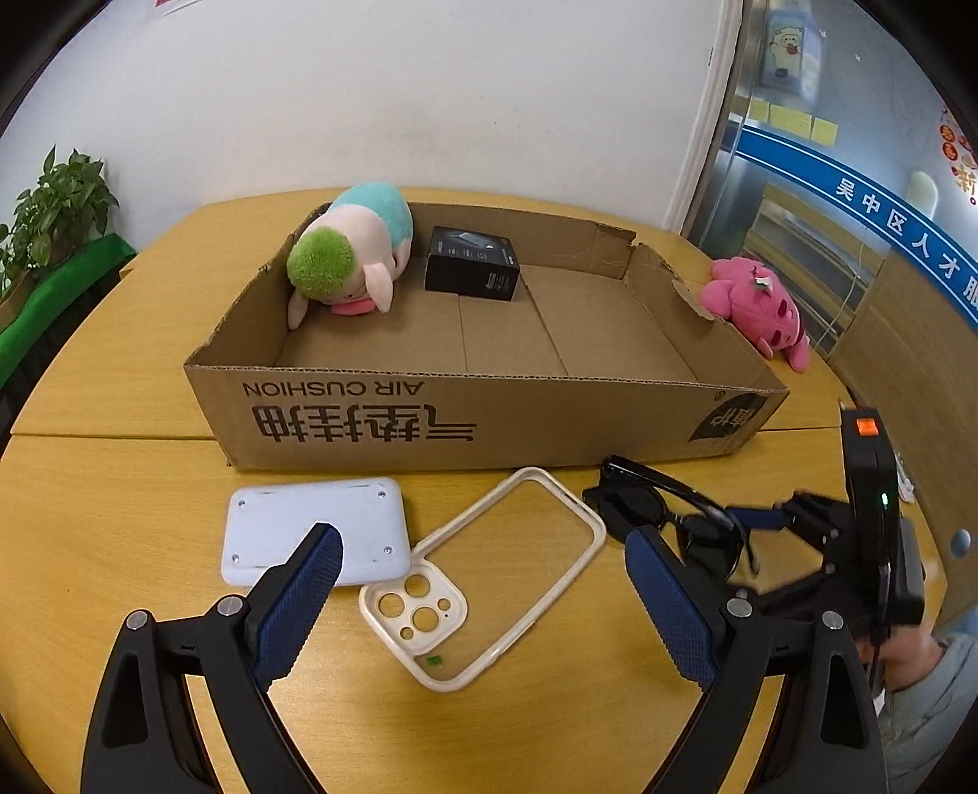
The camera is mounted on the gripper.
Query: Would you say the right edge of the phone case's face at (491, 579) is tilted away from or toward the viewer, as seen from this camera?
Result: away
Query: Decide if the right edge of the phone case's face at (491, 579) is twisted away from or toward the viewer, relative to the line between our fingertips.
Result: away
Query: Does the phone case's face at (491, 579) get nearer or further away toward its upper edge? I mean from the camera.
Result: further away
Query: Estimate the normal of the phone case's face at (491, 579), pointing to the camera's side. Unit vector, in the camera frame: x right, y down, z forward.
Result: x=0.17, y=-0.71, z=-0.68
